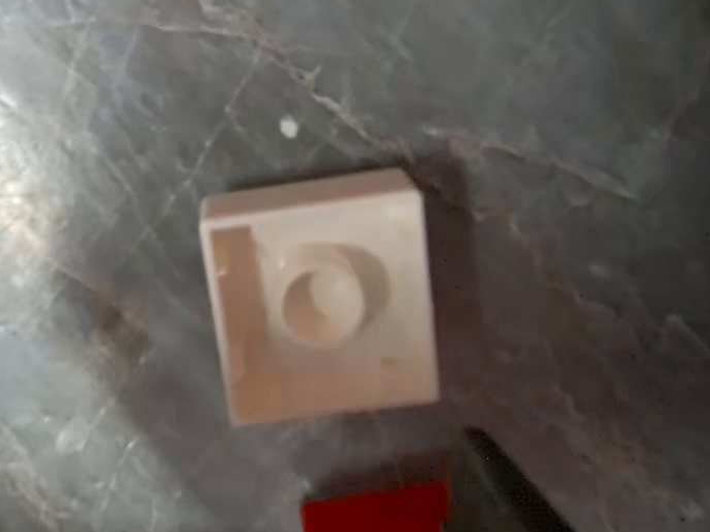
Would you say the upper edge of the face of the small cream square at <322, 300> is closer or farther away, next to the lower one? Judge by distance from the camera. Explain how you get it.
Normal (right, down, forward): (0.12, 0.44, -0.89)
Result: Closer.

